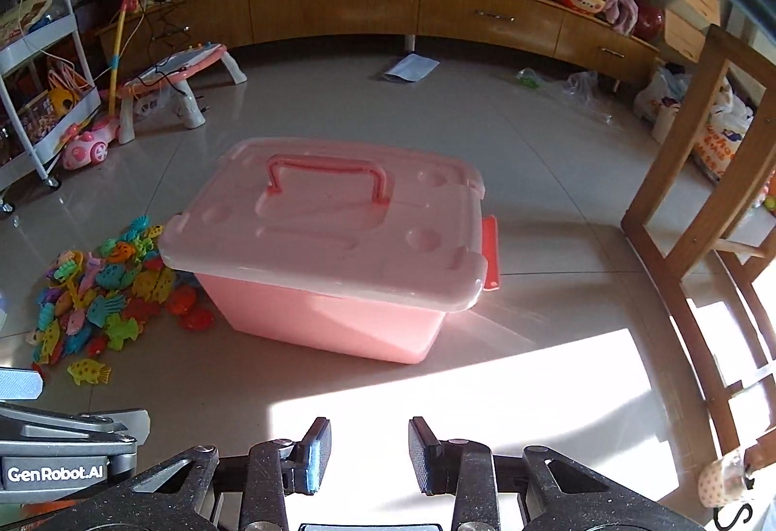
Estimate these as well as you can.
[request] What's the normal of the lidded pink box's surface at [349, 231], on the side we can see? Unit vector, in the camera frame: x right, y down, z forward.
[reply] (0.06, -0.66, -0.75)
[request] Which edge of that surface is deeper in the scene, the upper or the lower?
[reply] Upper
